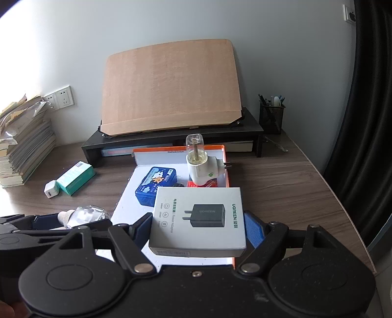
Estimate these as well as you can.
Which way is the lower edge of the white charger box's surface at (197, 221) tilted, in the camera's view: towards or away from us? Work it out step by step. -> Normal (right, down, forward): [-0.01, -0.71, -0.70]
Result: Towards us
